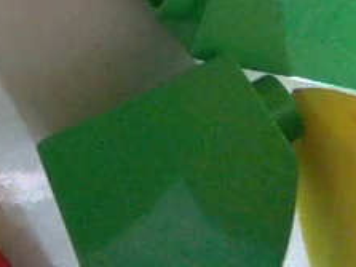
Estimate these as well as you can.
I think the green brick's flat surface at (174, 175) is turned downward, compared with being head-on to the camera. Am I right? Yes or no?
No.
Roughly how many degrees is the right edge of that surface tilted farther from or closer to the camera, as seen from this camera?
Closer to the camera by 1 degree.
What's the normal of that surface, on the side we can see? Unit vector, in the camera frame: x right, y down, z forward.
[-0.01, -0.35, -0.94]
